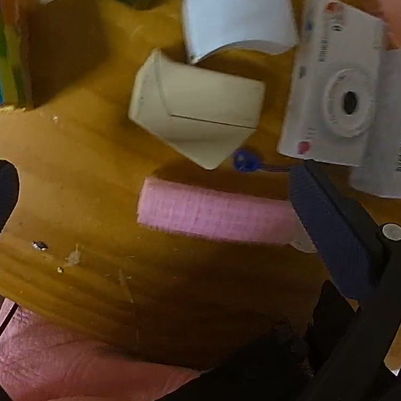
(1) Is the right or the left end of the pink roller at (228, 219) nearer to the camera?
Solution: The left end
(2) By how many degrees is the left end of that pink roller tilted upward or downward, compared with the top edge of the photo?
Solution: 9 deg upward
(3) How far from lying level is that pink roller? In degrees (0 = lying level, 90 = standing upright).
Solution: 1 deg
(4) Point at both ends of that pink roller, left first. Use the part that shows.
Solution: (138, 201) and (318, 229)
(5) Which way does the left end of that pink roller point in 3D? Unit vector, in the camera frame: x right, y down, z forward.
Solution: x=-0.94, y=-0.20, z=-0.29
